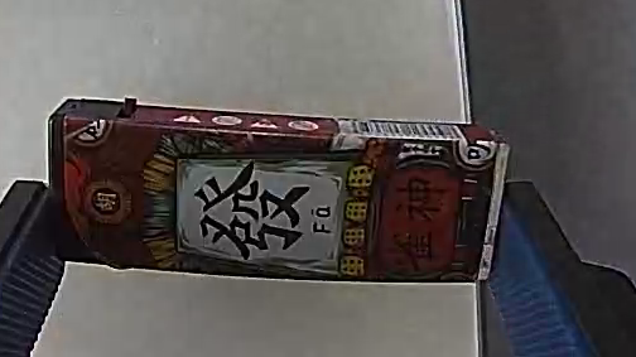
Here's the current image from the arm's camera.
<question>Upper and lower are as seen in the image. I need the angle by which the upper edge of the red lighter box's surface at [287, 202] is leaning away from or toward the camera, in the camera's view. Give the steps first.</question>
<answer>Normal (right, down, forward): x=0.02, y=0.36, z=-0.93
Result: 23 degrees toward</answer>
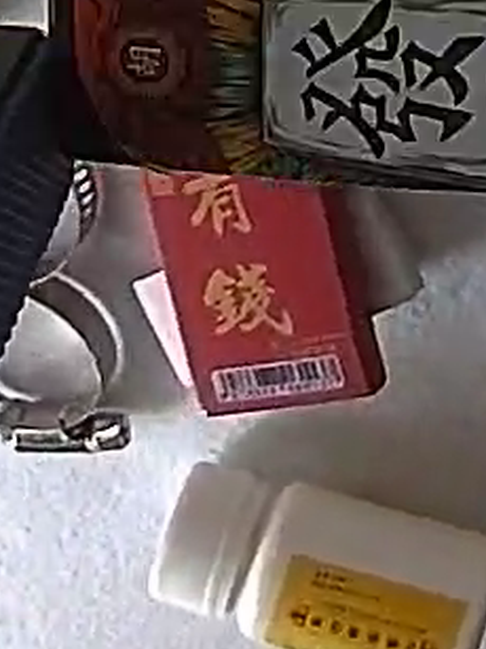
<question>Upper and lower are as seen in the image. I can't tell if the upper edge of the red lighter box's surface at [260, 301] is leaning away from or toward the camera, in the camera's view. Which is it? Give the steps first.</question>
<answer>Normal (right, down, forward): x=-0.25, y=0.30, z=-0.92
Result: toward</answer>
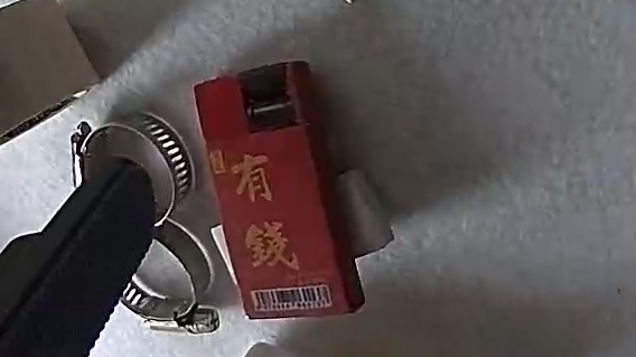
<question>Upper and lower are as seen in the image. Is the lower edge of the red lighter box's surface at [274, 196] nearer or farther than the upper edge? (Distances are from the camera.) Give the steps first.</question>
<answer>Normal (right, down, forward): x=-0.41, y=0.16, z=-0.90
Result: farther</answer>
